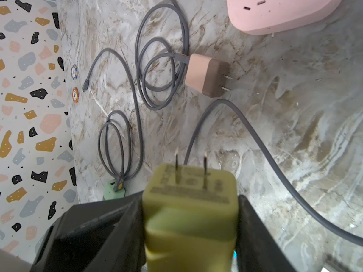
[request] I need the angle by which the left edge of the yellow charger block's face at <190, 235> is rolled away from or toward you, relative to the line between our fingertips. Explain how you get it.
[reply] Normal (right, down, forward): [-0.14, 0.46, -0.88]
Line between the fingertips: [1.00, 0.01, -0.05]
Result: 5 deg away from me
